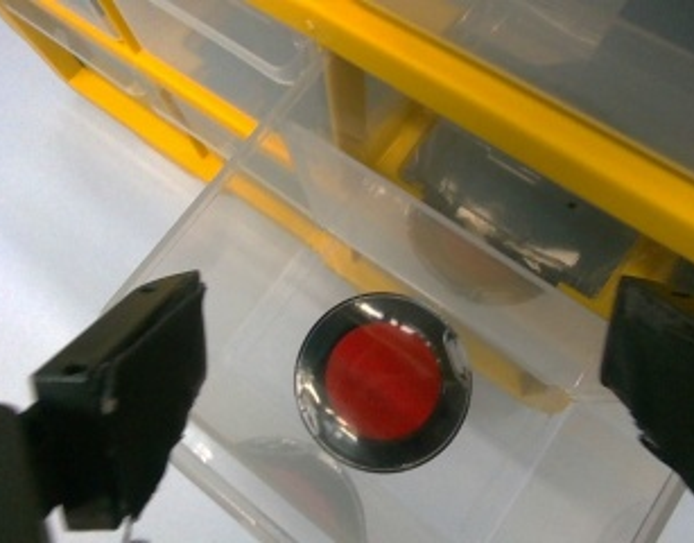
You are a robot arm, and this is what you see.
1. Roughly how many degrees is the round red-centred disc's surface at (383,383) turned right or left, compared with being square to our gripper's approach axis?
7 degrees left
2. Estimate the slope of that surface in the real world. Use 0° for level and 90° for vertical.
4 degrees
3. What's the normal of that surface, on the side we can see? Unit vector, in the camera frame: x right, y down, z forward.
(-0.11, -0.25, -0.96)
